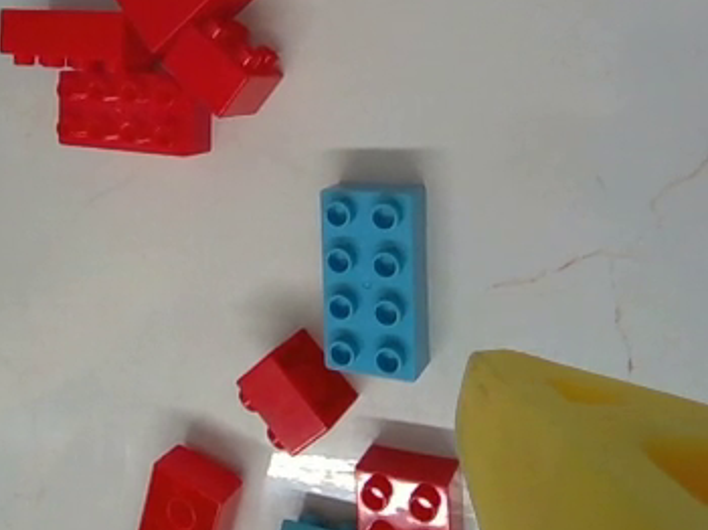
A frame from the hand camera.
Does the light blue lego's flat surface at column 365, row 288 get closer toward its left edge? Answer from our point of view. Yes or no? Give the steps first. Normal (right, down, forward): (-0.31, 0.23, -0.93)
Result: No.
